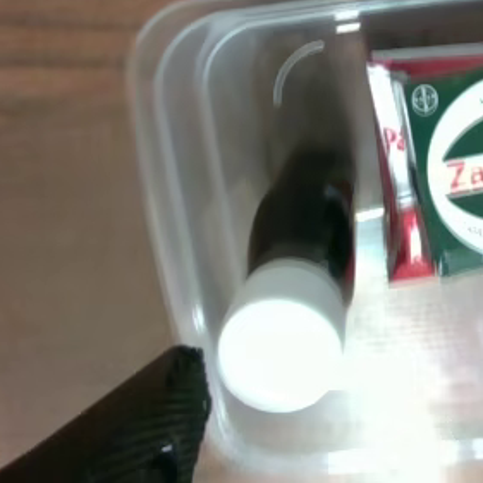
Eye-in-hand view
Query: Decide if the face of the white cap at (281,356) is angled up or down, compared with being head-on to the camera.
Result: down
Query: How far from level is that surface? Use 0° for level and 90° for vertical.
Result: 1°
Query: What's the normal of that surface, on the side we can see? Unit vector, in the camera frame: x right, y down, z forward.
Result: (-0.18, 0.36, -0.92)
